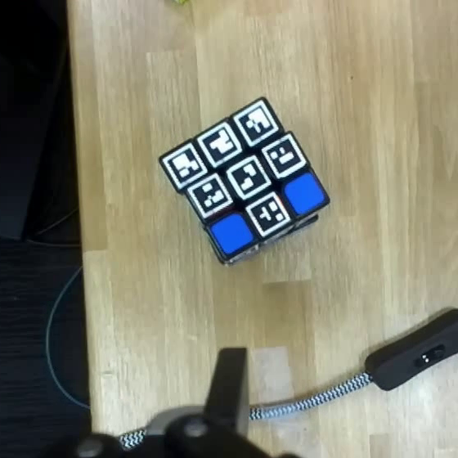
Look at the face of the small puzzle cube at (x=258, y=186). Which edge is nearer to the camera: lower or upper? Lower
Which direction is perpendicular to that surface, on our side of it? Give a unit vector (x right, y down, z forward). (-0.07, -0.10, -0.99)
